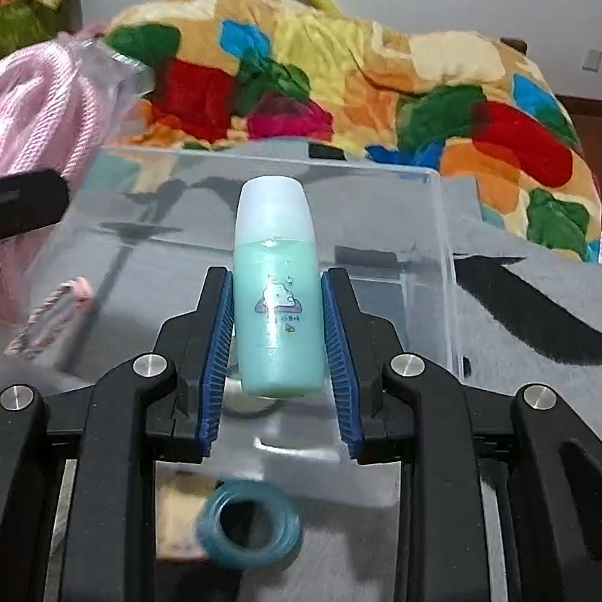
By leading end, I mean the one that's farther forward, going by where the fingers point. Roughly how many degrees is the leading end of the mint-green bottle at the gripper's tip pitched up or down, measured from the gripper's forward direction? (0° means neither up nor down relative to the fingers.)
36° up
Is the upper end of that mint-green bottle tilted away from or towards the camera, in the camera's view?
away from the camera
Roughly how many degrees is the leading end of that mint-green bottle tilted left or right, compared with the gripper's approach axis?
3° left
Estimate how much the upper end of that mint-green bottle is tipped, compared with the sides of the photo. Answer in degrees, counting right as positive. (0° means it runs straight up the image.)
-3
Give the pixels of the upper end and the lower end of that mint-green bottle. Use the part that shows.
(271,175) and (282,397)
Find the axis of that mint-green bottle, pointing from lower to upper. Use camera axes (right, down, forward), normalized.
(-0.07, -0.92, 0.38)
